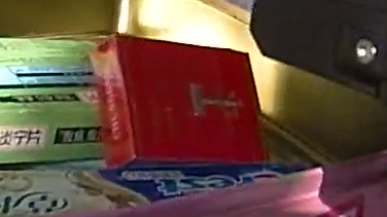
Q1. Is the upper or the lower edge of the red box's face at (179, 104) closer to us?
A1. lower

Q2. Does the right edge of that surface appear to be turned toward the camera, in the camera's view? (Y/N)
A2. N

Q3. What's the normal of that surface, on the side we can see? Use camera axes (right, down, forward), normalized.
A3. x=0.62, y=-0.32, z=-0.72

